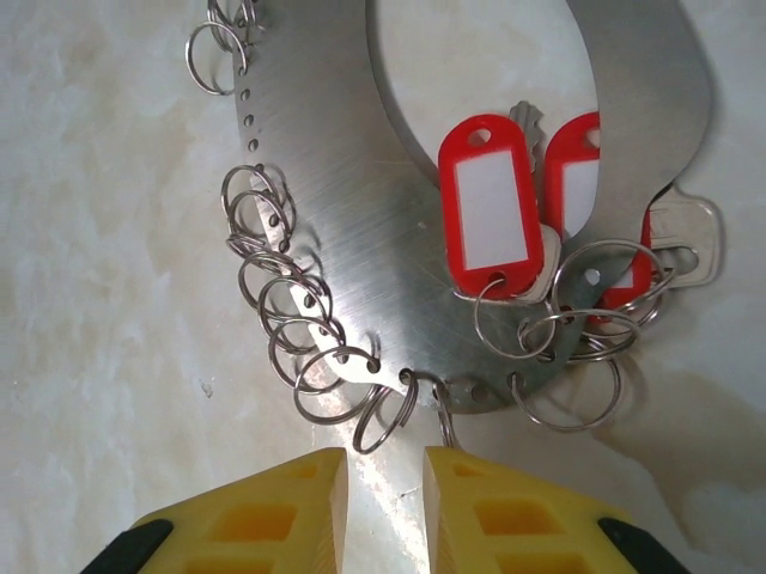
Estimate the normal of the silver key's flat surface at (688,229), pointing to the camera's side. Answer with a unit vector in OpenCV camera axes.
[-0.42, -0.12, -0.90]
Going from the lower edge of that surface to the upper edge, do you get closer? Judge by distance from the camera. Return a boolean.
False
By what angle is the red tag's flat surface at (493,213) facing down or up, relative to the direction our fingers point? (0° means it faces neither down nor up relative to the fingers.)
Up by 37 degrees
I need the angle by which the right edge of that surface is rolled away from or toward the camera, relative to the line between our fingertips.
Toward by 24 degrees
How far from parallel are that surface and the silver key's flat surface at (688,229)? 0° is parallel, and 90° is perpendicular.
4 degrees
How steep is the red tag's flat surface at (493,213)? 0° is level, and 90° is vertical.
4 degrees
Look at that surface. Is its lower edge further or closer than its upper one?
Closer
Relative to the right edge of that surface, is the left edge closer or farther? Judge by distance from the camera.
Farther
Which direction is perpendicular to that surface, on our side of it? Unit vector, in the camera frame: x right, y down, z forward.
[-0.41, -0.19, -0.89]
